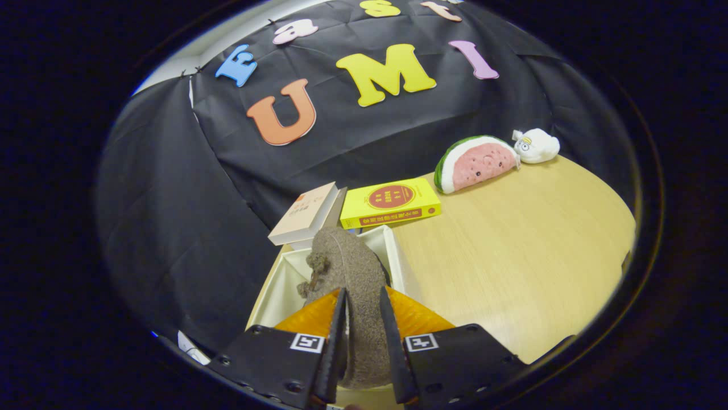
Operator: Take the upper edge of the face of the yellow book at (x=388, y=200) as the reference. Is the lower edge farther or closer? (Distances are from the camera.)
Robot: Closer
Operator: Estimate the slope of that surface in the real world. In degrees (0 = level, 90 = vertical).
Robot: 9°
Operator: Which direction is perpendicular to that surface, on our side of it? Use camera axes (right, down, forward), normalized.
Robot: [-0.24, -0.79, -0.56]
